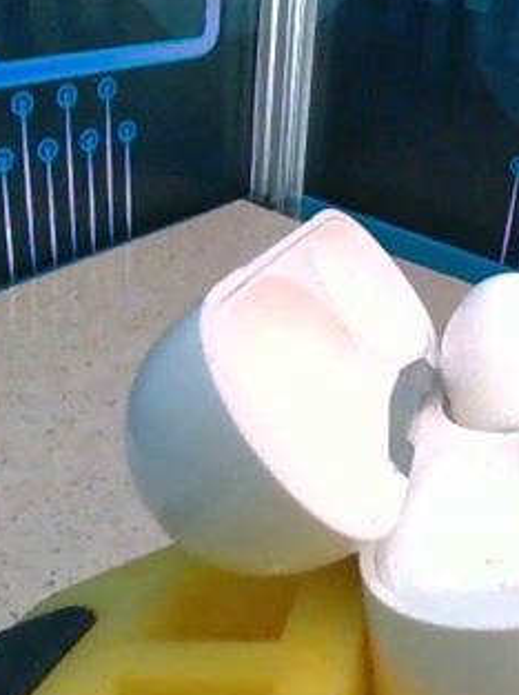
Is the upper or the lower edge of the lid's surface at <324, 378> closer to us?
lower
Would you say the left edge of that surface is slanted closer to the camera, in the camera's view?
yes
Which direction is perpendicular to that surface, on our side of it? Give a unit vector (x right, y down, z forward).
(0.68, -0.58, -0.45)
